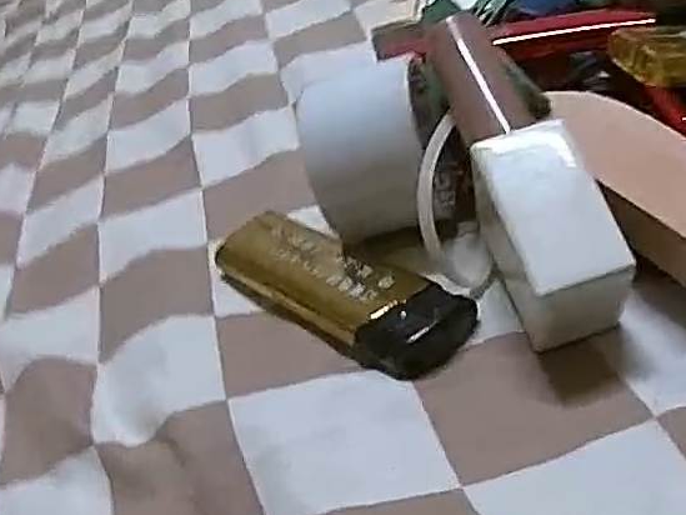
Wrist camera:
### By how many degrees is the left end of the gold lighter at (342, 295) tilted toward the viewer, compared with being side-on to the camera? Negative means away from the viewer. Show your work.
Ends: left (226, 232); right (458, 359)
Axis, right to left (right, down, forward): x=-0.62, y=-0.31, z=0.72
Result: -47

